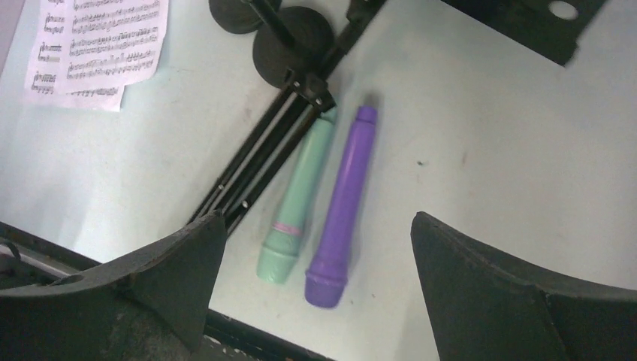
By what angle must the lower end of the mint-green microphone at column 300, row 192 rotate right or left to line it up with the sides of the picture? turn it right by 19°
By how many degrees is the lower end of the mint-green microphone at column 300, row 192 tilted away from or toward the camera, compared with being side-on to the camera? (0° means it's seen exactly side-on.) toward by 3°
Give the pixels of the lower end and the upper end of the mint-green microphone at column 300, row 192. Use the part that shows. column 270, row 281 and column 330, row 106
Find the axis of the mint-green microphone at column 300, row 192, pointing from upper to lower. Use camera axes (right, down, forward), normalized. [-0.32, 0.94, -0.11]
